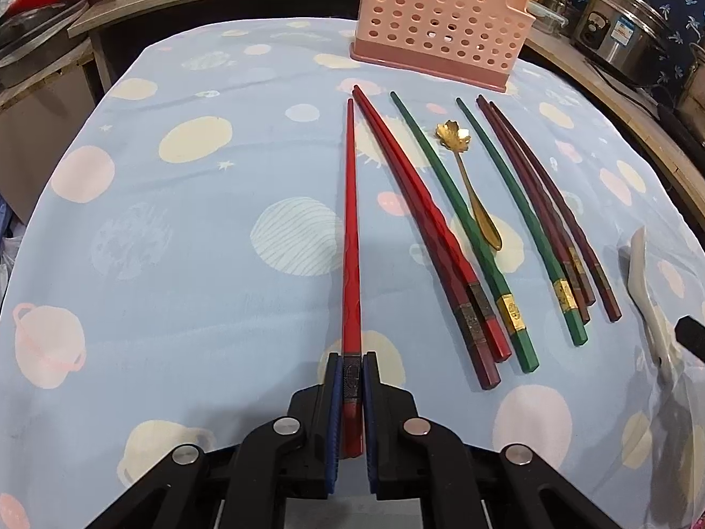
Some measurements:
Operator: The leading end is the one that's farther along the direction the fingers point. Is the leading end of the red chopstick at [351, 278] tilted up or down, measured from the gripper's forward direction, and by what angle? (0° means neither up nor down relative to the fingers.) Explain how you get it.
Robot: Ends: upper [350, 98]; lower [352, 457]
Axis, lower to upper (right, down, forward): (-0.01, -0.82, 0.58)
Fingers: (-0.01, -0.23, 0.97)
Result: 41° up
